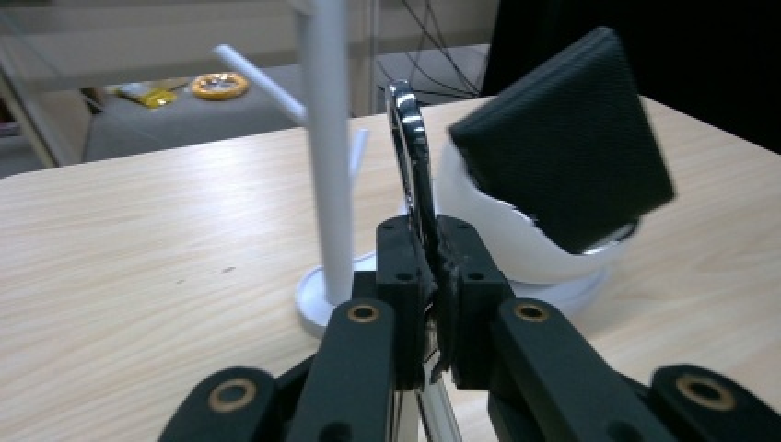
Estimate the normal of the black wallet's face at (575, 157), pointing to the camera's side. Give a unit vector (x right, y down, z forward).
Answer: x=0.06, y=0.38, z=-0.92
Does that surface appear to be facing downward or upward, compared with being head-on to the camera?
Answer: down
